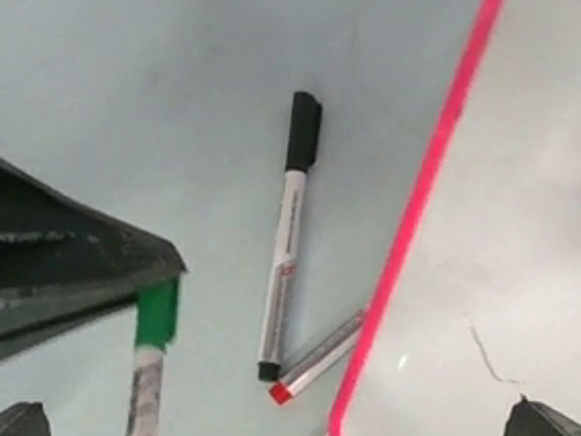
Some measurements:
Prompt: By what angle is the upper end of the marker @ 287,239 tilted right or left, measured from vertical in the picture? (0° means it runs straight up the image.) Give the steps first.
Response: Ends: upper 310,93; lower 264,381
Result: right by 9°

